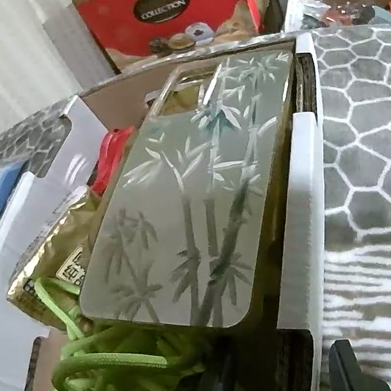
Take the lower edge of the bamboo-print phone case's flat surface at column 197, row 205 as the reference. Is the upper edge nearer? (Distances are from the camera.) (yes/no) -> No.
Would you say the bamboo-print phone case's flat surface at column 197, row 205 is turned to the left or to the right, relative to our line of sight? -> Left.
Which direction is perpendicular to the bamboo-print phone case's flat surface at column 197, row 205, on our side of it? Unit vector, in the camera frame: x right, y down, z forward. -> (-0.38, -0.60, -0.70)
